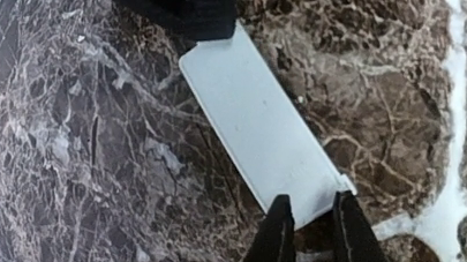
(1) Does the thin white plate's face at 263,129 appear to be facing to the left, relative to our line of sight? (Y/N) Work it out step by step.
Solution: Normal (right, down, forward): [-0.41, 0.01, -0.91]
Result: Y
